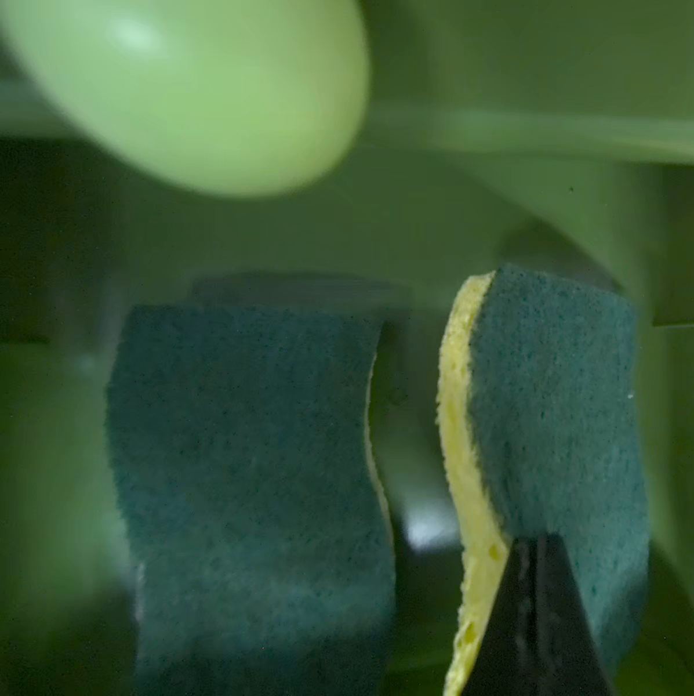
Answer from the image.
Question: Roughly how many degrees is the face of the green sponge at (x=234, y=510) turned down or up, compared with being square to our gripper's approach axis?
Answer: up by 30 degrees

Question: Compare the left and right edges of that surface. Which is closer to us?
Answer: the right edge

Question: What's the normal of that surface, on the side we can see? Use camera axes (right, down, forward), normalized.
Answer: (-0.24, -0.03, -0.97)

